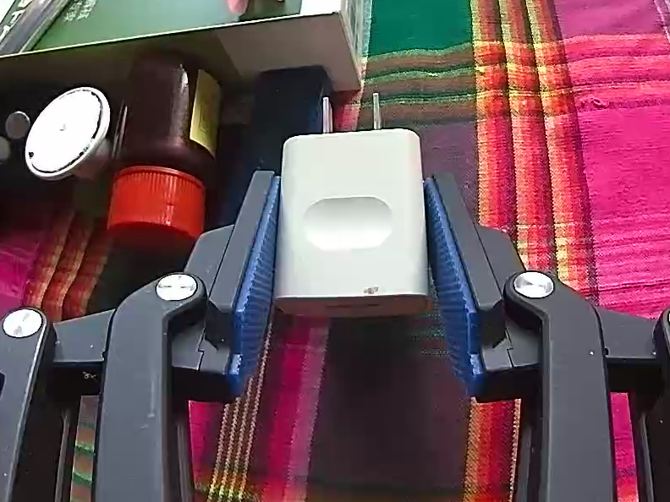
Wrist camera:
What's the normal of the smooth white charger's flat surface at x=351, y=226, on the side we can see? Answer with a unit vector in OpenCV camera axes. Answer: x=-0.12, y=-0.24, z=-0.96
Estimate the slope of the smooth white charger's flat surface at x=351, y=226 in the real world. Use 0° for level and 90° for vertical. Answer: 10°.
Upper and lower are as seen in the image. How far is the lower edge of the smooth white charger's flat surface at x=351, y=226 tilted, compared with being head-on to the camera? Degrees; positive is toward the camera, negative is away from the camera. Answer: 17
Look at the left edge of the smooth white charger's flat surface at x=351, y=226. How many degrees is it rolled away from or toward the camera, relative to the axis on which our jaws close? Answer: Away by 6°.
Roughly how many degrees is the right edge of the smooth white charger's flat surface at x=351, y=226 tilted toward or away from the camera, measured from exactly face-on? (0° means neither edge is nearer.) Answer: Toward by 5°.
